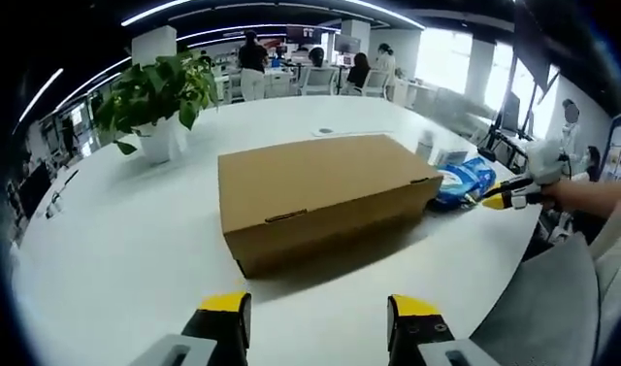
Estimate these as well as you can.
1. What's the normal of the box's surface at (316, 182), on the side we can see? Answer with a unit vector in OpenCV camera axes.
x=0.02, y=-0.82, z=-0.57
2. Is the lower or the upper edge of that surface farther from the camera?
The upper edge
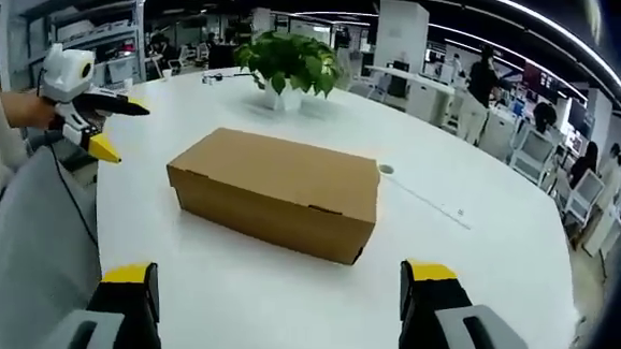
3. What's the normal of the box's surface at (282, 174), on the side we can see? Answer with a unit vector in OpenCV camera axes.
x=0.12, y=-0.83, z=-0.55
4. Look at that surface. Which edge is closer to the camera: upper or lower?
The lower edge
